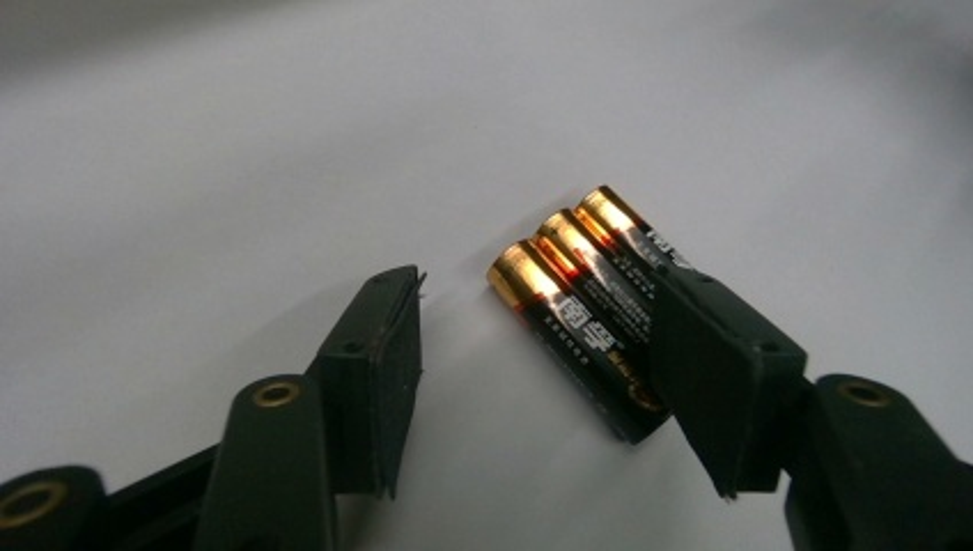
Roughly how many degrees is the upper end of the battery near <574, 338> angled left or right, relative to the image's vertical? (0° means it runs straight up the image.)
38 degrees left

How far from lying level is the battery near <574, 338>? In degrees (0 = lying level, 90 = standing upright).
1 degree

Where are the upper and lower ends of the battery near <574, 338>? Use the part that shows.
<506, 250> and <649, 433>

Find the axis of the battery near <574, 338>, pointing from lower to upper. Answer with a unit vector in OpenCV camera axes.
x=-0.57, y=-0.76, z=0.30

